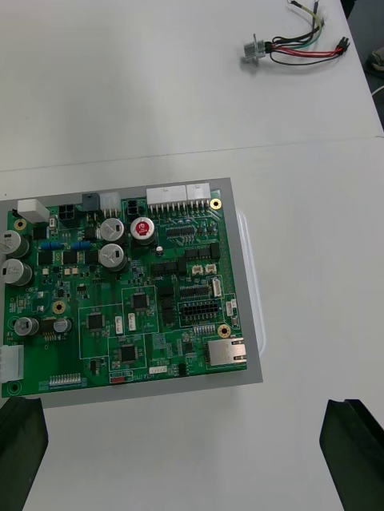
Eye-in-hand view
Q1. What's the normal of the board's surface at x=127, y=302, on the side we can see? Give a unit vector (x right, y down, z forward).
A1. x=0.02, y=-0.24, z=-0.97

